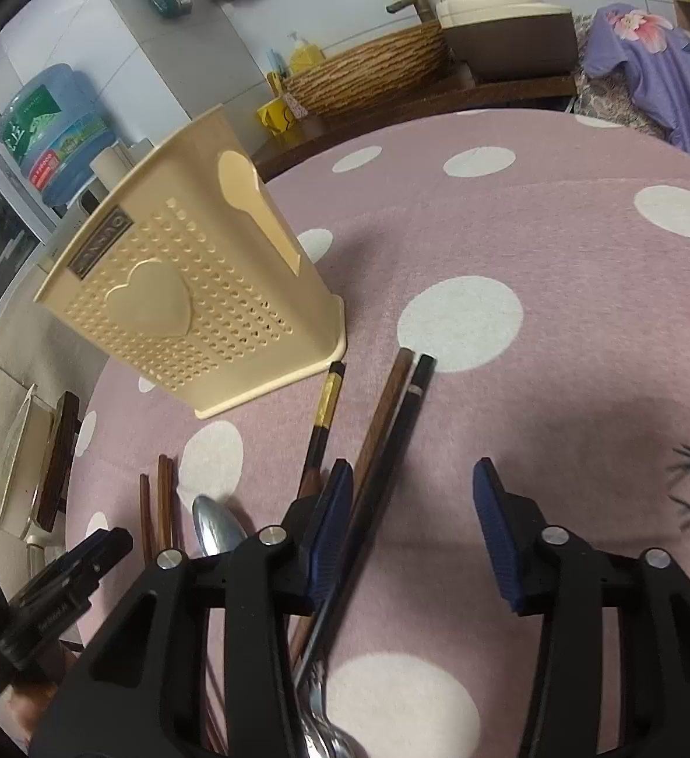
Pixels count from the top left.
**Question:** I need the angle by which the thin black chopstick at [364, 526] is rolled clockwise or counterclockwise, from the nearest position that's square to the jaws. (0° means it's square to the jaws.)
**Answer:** 25° clockwise.

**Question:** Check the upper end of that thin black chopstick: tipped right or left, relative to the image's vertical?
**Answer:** Right.

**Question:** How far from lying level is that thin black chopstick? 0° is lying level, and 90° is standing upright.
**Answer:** 0°.

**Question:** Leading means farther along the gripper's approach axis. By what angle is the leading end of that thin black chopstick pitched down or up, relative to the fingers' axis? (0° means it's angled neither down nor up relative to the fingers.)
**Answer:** 50° up.

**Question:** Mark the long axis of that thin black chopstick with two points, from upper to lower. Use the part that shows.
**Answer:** [429, 356] and [299, 691]

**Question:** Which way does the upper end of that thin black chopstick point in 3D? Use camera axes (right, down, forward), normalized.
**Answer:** [0.40, -0.85, 0.34]

